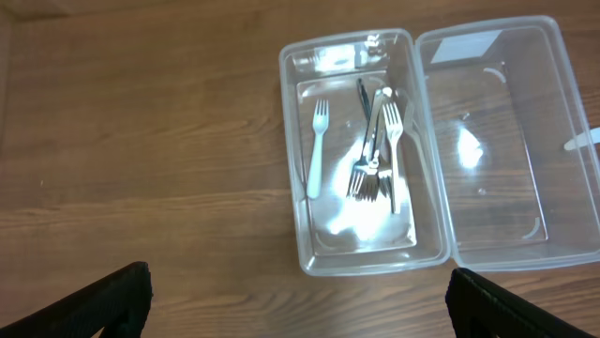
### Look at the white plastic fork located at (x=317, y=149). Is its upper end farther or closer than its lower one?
farther

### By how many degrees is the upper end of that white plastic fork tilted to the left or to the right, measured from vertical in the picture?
6 degrees right

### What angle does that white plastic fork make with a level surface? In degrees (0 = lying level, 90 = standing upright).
1 degree

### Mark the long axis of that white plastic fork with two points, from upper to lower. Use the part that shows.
(x=323, y=99) and (x=312, y=198)

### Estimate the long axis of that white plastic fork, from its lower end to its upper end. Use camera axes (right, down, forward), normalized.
[0.12, -0.98, 0.18]

